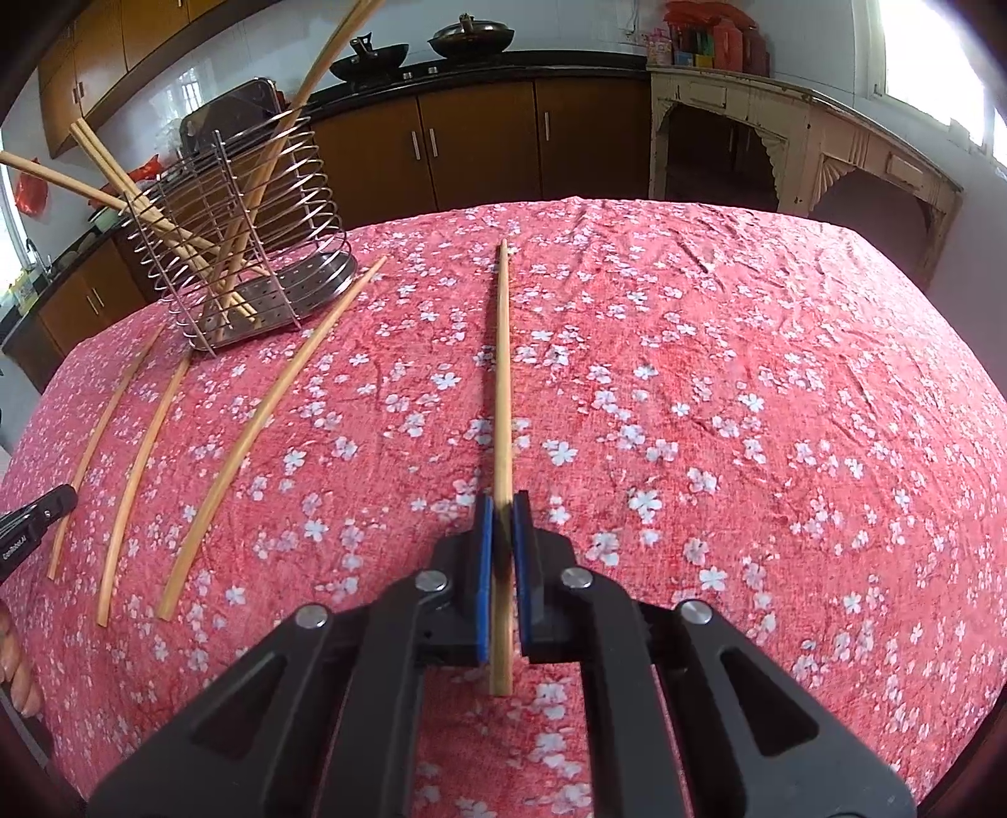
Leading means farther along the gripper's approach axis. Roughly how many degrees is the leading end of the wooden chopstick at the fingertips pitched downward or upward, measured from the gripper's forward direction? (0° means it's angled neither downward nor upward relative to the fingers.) Up by 34°.
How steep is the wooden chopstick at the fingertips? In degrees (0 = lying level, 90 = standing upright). 1°.
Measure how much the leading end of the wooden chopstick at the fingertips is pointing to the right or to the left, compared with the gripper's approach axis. 0°.
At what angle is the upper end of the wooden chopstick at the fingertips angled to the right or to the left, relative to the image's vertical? 0°.
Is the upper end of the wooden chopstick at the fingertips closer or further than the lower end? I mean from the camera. Further.
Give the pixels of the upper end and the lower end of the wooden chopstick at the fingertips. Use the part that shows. x=503, y=240 and x=502, y=695
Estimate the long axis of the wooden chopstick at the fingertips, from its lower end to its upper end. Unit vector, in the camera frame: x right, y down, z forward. [0.00, -0.75, 0.66]
